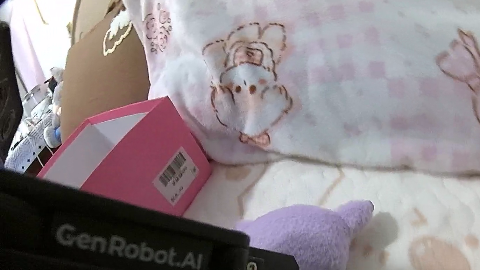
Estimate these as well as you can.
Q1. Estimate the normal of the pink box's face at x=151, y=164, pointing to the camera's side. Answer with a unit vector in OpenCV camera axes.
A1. x=0.76, y=0.03, z=-0.65

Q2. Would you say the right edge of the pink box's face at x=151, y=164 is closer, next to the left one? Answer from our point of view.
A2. nope

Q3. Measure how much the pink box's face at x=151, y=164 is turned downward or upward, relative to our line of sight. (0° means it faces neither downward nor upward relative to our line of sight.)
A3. 4° downward

